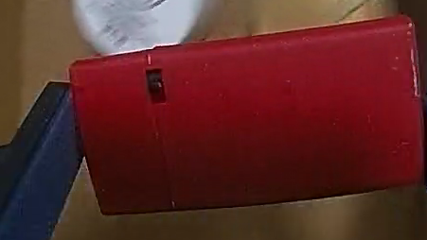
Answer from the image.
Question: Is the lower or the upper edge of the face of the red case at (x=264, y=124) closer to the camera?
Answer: upper

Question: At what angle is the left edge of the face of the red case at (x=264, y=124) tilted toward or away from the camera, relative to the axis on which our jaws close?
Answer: away by 5 degrees

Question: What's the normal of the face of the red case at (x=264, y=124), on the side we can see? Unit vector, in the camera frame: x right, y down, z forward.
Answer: [-0.13, 0.26, -0.96]

